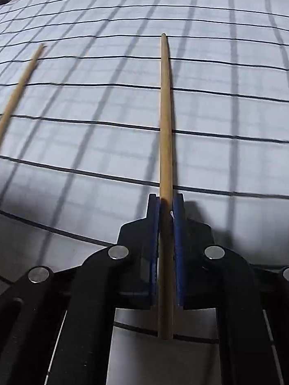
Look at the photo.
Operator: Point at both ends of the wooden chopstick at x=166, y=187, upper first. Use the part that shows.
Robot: x=165, y=33 and x=166, y=339
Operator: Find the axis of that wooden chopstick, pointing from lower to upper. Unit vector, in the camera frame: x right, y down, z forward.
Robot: x=0.04, y=-0.91, z=0.41
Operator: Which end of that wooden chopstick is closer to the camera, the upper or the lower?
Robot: lower
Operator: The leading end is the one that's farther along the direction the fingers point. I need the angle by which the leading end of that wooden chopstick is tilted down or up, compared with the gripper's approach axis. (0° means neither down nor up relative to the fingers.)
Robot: 40 degrees up
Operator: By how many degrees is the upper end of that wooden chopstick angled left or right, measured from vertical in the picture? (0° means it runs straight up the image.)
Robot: 0 degrees
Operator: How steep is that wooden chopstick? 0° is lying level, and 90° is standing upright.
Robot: 0 degrees
